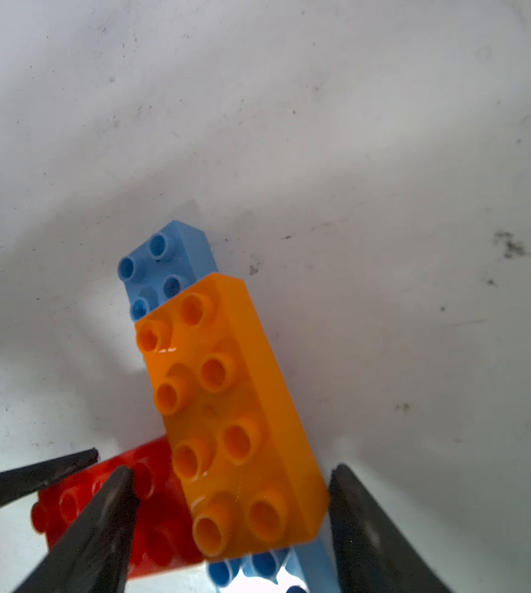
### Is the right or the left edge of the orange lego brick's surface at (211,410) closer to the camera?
the right edge

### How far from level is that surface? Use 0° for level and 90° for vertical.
6°

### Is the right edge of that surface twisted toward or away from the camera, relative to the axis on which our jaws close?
toward

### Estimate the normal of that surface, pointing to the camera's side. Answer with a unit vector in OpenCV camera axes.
[-0.30, -0.13, -0.94]

